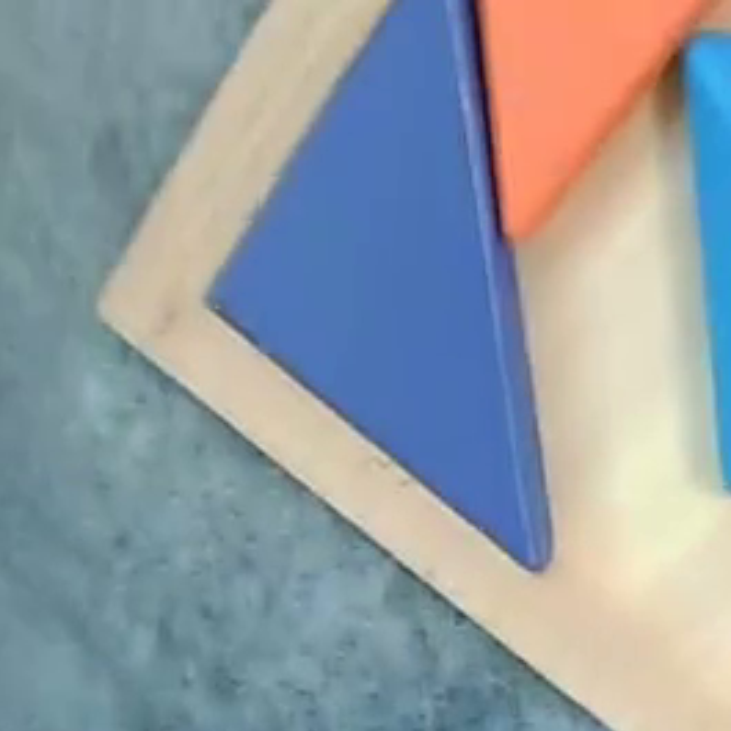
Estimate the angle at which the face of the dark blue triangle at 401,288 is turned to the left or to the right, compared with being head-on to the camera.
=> 22 degrees left.
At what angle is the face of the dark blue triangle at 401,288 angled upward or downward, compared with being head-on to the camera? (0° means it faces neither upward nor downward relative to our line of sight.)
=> 6 degrees down.
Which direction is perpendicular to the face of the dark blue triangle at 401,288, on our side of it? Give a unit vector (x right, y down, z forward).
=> [-0.39, 0.16, -0.91]
